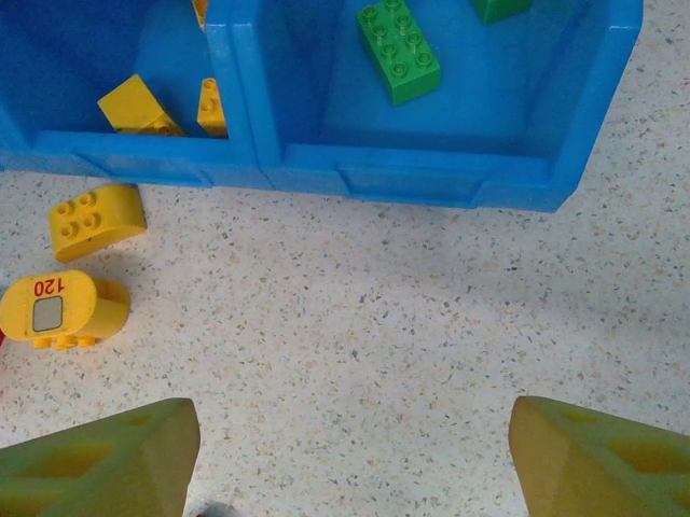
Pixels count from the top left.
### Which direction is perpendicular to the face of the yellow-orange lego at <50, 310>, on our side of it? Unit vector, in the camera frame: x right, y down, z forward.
[-0.15, -0.26, -0.95]

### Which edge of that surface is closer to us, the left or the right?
right

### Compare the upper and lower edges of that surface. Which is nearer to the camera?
lower

